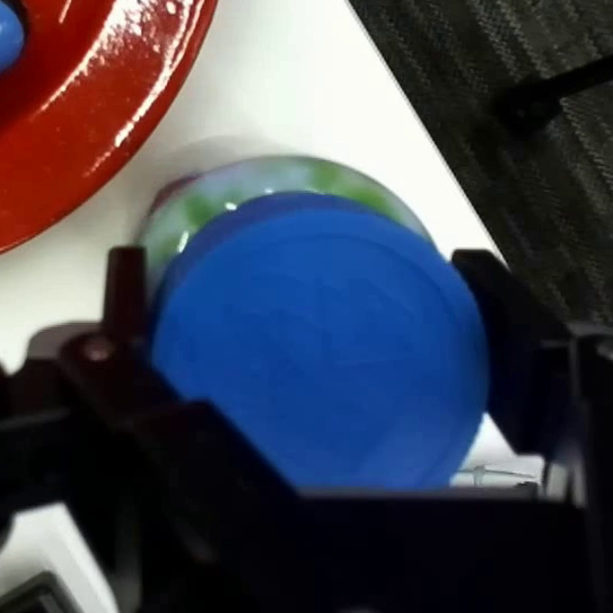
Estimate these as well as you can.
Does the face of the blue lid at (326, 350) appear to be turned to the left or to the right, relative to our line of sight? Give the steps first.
Normal (right, down, forward): x=0.20, y=0.12, z=-0.97
Result: To the right.

